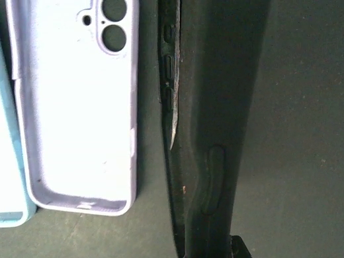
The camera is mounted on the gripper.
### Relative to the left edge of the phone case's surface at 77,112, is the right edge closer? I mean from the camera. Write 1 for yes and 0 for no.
1

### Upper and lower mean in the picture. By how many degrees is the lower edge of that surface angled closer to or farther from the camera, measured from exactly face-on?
6° farther

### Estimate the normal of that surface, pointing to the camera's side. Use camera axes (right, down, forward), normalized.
[-0.16, 0.15, -0.98]

